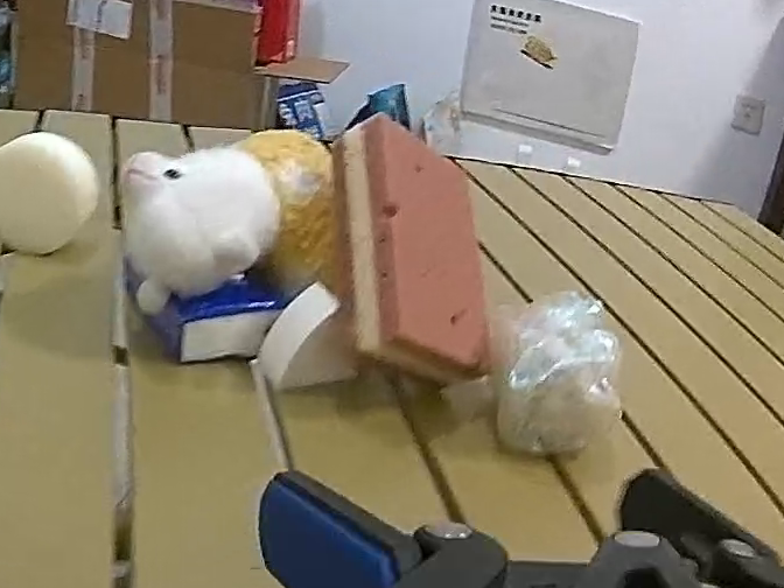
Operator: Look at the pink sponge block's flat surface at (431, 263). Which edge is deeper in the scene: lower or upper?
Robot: upper
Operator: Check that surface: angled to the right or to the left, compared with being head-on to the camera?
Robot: right
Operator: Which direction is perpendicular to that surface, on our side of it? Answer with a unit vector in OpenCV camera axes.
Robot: x=0.78, y=-0.28, z=-0.55
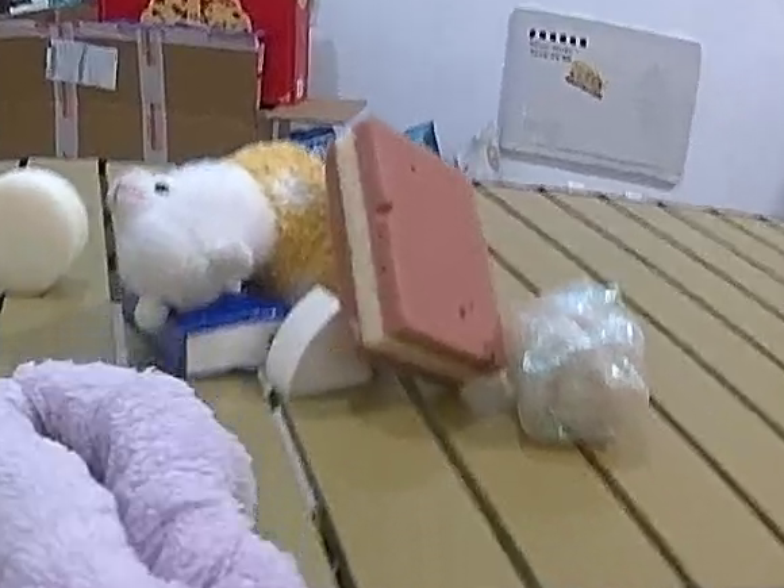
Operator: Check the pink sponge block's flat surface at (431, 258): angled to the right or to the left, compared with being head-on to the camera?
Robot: right
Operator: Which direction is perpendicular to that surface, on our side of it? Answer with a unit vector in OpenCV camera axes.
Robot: x=0.74, y=-0.38, z=-0.56
